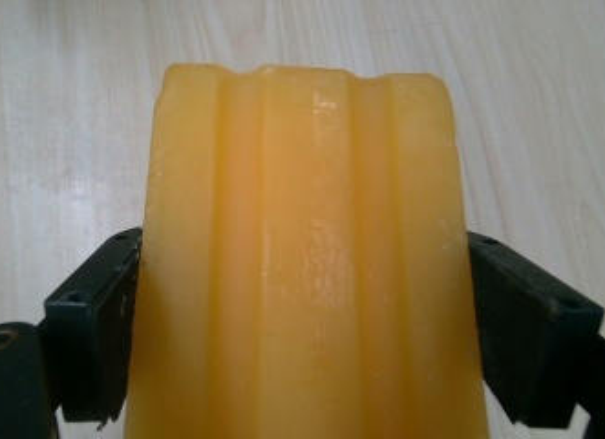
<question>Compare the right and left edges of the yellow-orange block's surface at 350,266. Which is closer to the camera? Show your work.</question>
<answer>Normal (right, down, forward): [0.12, -0.21, -0.97]
Result: The left edge.</answer>
